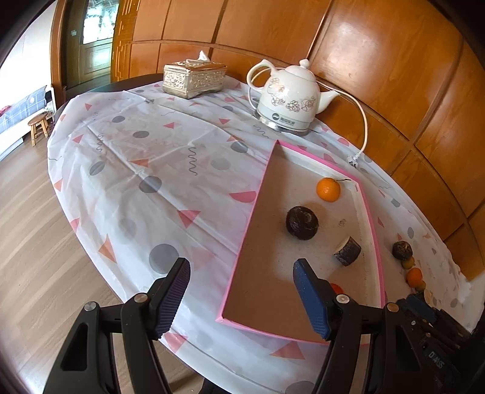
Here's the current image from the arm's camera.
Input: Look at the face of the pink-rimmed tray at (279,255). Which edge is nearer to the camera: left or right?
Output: Left
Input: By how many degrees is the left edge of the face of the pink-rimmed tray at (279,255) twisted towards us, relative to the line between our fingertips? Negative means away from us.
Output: 14
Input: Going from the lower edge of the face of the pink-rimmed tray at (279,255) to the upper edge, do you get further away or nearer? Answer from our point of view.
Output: Further away
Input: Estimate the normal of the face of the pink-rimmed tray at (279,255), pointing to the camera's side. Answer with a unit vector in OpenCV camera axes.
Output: x=0.26, y=-0.66, z=-0.71
